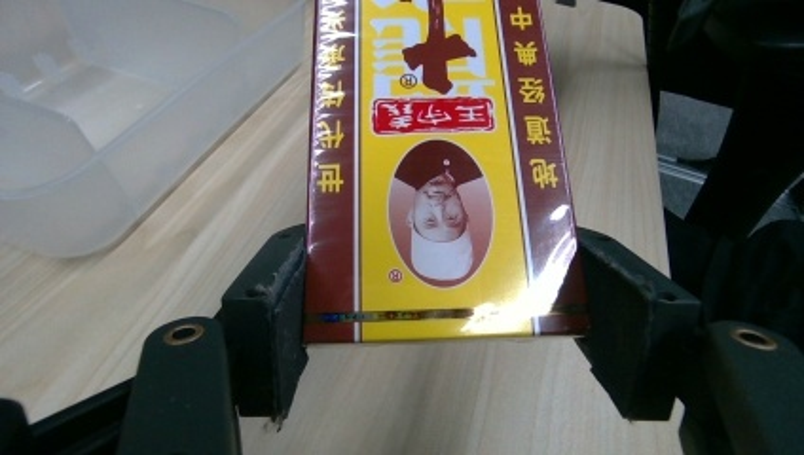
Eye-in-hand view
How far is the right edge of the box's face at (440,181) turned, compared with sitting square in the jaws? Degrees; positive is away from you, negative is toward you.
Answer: 0
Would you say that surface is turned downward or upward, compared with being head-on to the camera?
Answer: up
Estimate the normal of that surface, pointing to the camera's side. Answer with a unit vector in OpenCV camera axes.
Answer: x=0.00, y=-0.27, z=-0.96
